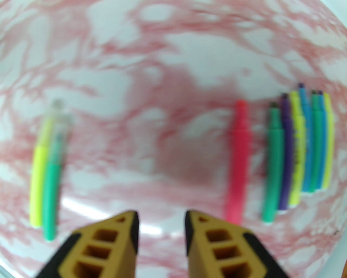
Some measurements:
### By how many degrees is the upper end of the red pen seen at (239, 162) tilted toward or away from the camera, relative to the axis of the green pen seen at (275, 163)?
Away from the camera by 3 degrees

